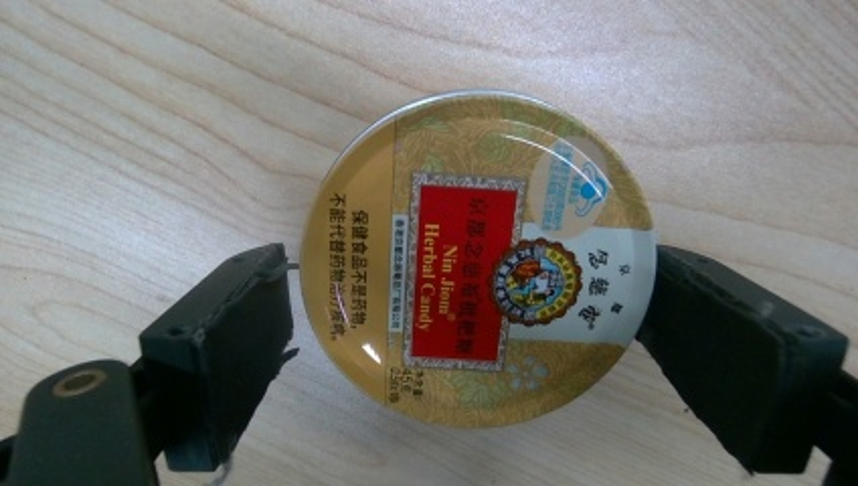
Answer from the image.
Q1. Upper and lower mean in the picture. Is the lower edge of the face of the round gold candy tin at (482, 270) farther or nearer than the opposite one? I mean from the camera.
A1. farther

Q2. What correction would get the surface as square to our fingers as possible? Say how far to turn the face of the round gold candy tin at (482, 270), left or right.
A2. turn it right by 1°

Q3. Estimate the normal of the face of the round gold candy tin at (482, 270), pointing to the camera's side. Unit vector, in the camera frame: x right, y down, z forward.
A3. [-0.01, 0.31, -0.95]

